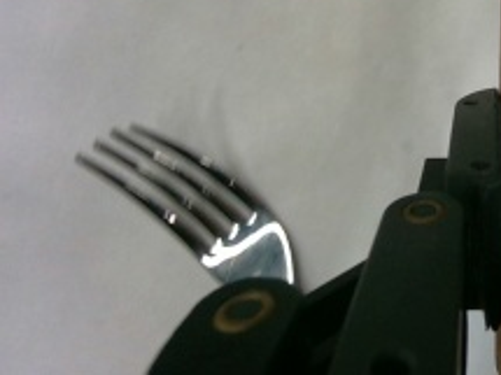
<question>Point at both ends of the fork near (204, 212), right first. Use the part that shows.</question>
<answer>(294, 283) and (104, 133)</answer>
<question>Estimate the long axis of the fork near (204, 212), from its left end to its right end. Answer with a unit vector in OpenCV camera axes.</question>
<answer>(0.74, 0.66, -0.14)</answer>
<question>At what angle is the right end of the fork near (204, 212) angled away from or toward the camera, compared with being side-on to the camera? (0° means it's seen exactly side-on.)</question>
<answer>Toward the camera by 10 degrees.</answer>
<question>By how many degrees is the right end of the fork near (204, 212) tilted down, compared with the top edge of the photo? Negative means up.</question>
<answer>38</answer>
